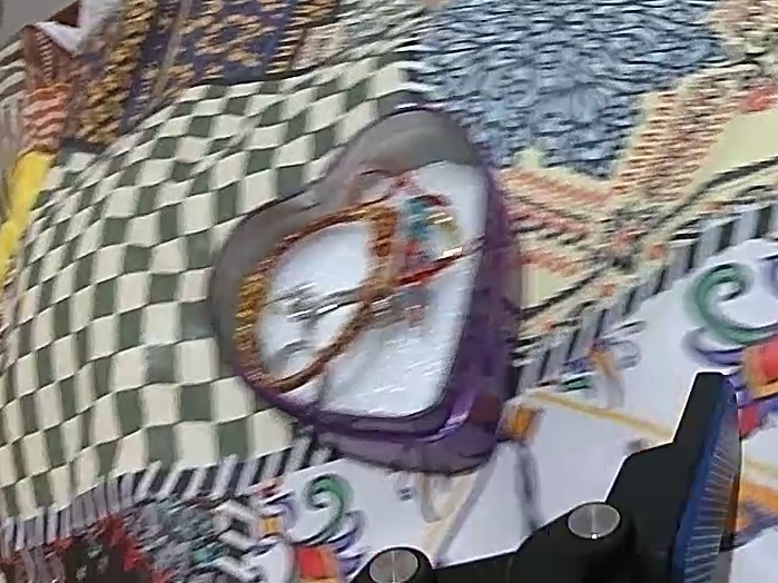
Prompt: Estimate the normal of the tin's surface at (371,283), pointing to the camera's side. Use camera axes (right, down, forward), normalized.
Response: (-0.50, -0.50, -0.70)

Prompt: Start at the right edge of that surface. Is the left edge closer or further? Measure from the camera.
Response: further

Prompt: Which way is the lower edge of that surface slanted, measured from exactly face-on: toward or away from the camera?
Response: toward

